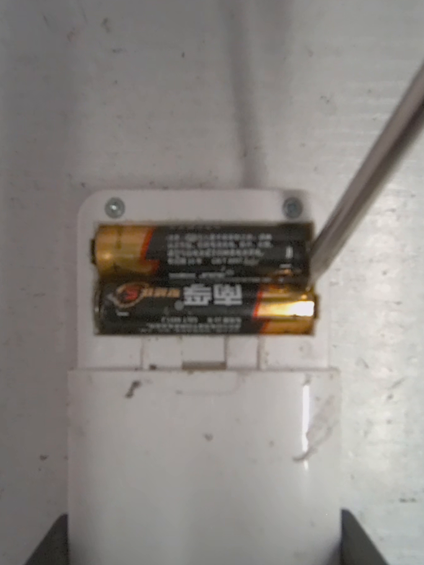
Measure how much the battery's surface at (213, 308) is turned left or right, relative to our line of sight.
4 degrees right.
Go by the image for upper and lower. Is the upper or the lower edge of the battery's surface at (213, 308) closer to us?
The lower edge.
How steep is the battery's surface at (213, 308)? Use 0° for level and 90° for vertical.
16 degrees.
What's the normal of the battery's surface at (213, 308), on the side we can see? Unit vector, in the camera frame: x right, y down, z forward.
[0.06, -0.29, -0.96]
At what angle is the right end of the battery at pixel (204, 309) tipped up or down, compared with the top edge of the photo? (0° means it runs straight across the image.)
0 degrees.
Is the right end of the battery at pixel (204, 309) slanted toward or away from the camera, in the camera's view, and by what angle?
2 degrees away from the camera.
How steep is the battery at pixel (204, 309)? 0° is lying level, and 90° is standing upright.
1 degree.
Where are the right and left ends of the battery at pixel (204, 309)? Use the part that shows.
(316, 309) and (95, 310)
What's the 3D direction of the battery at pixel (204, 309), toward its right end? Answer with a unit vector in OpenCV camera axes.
[1.00, -0.01, 0.06]
